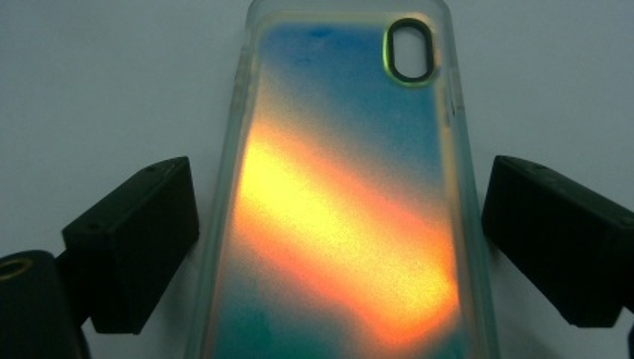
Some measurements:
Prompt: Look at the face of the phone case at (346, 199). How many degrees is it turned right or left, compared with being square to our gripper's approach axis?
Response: 0°.

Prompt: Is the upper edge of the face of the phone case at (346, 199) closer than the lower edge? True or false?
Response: False.

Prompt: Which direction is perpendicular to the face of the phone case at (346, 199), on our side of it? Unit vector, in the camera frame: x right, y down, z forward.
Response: x=0.01, y=-0.40, z=-0.92

